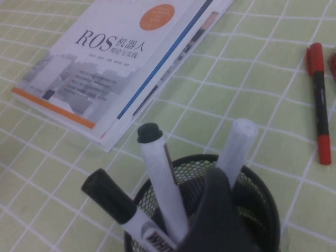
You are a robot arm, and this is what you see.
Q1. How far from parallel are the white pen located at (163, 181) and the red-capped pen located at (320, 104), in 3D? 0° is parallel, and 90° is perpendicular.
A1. 56 degrees

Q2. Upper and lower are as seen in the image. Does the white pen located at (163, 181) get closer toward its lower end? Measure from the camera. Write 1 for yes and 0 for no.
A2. 0

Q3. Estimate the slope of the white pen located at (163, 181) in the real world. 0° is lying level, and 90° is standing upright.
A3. 57 degrees

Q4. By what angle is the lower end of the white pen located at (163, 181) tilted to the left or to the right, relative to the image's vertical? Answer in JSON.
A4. {"direction": "right", "degrees": 17}

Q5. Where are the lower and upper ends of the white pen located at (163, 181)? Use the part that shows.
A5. (182, 242) and (146, 123)

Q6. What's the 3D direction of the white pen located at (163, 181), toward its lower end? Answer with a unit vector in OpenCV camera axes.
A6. [0.25, 0.91, 0.33]

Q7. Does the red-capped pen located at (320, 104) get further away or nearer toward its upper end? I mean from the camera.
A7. further away

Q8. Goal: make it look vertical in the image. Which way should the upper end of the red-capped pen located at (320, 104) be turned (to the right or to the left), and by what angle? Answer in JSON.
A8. {"turn": "right", "degrees": 6}

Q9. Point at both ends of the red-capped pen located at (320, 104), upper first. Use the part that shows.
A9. (313, 43) and (326, 164)

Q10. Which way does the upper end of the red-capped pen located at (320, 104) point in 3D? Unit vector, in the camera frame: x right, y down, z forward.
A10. [0.15, -0.84, 0.52]

